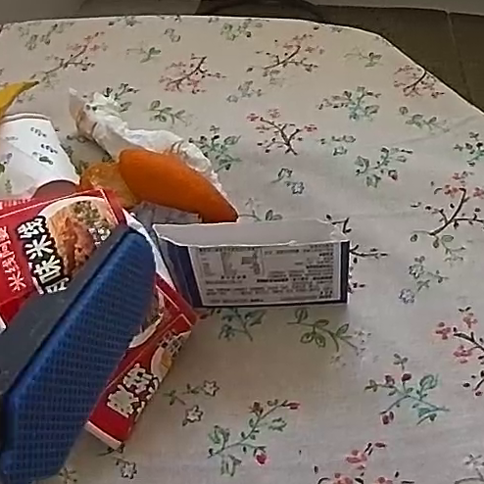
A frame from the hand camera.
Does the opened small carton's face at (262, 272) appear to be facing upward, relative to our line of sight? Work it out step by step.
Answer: Normal (right, down, forward): x=-0.02, y=0.74, z=-0.67
Result: No.
